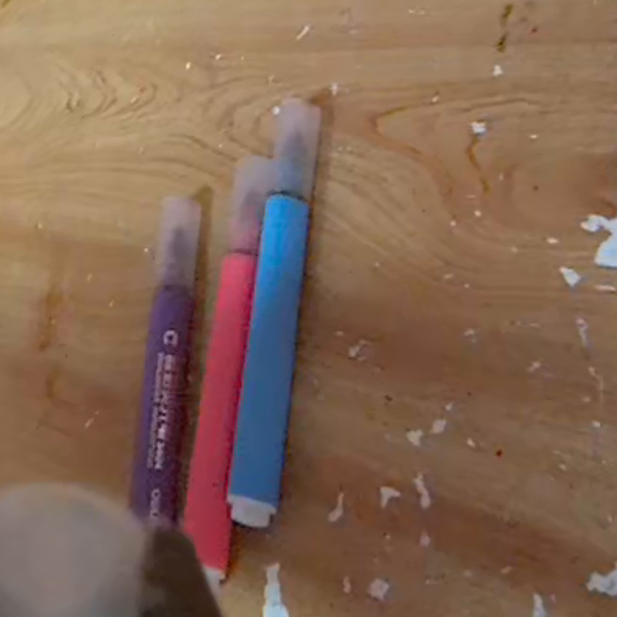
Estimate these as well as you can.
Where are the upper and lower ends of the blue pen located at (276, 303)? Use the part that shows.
(300, 99) and (250, 527)
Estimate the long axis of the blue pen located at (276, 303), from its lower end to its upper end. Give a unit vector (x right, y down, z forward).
[0.13, -0.95, 0.28]
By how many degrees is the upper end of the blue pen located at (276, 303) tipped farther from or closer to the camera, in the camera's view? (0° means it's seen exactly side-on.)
farther by 17°
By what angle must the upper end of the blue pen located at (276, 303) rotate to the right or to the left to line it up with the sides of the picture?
turn it left by 7°
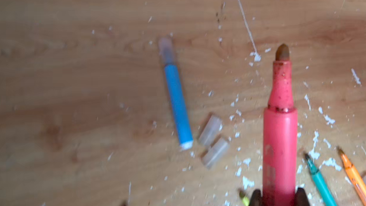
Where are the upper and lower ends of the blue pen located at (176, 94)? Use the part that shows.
(164, 37) and (188, 148)
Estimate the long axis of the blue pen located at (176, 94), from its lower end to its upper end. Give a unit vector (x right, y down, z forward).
[-0.22, -0.95, 0.23]
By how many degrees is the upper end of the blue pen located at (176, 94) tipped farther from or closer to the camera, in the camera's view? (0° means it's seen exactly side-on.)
farther by 17°
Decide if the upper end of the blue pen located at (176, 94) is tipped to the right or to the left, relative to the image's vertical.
left
